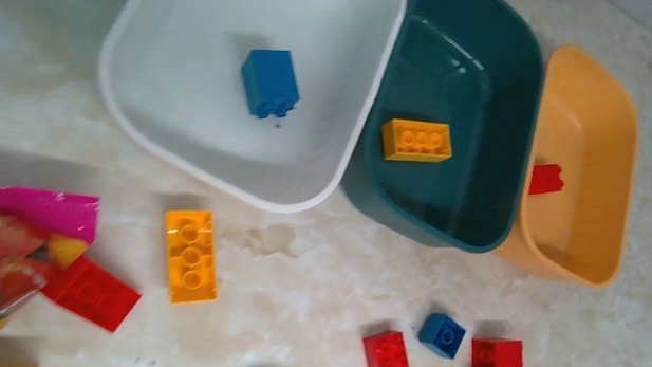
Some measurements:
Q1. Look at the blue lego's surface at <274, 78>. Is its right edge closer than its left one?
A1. no

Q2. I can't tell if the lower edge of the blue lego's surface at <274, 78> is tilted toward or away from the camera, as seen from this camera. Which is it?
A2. toward the camera

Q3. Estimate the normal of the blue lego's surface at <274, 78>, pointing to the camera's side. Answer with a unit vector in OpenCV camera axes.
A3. x=0.42, y=-0.20, z=-0.88

